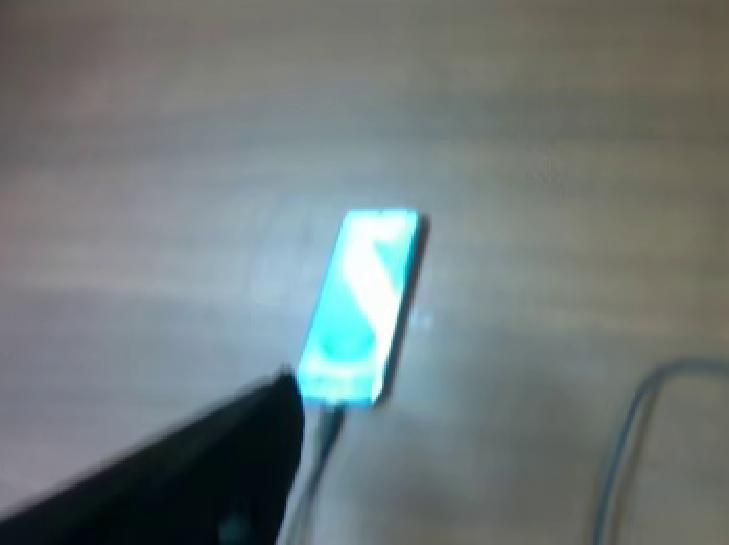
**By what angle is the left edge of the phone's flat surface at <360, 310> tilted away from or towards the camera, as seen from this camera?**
31° away from the camera

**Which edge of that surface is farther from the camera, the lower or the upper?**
the upper edge

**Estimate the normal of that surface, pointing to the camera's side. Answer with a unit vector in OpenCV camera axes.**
x=-0.49, y=-0.37, z=-0.79

